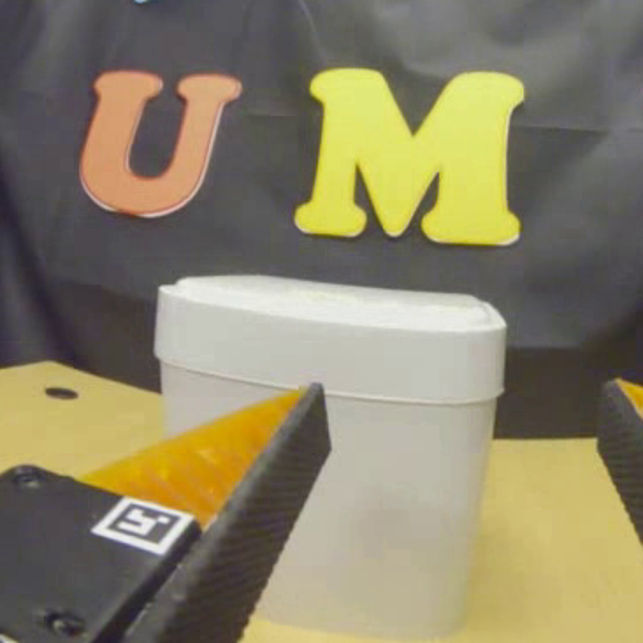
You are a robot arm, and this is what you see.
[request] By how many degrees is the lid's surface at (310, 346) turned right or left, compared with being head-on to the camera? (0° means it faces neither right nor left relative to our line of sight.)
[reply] 11 deg left
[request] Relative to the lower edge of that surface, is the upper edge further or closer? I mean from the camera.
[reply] Closer
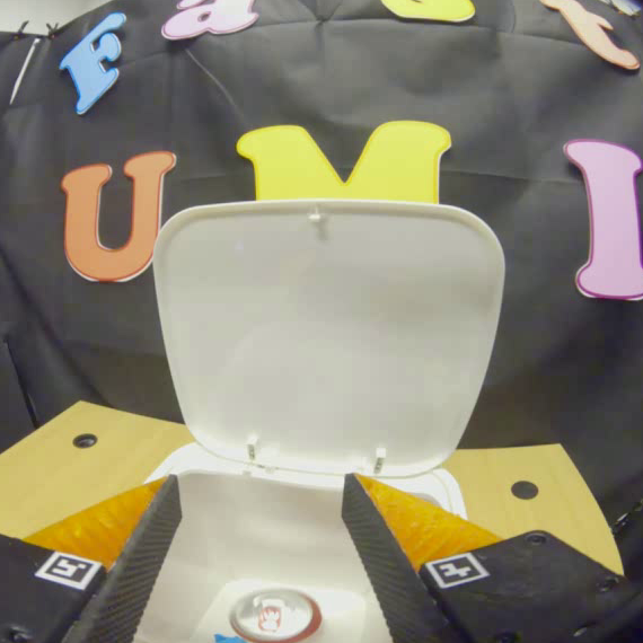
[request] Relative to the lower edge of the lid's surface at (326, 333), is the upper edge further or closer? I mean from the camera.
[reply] Closer
